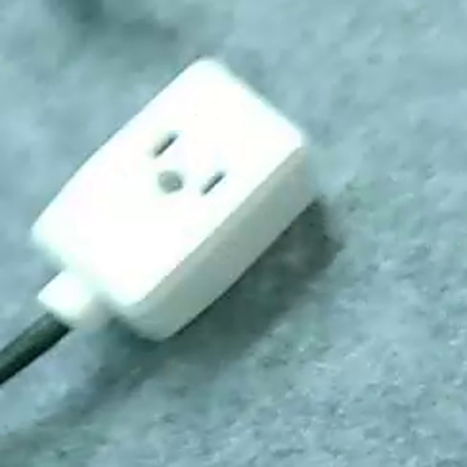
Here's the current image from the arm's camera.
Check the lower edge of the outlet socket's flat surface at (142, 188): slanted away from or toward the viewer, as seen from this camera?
Toward the viewer
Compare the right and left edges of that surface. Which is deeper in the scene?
The left edge
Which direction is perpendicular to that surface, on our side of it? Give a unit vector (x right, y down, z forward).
[-0.25, -0.36, -0.90]
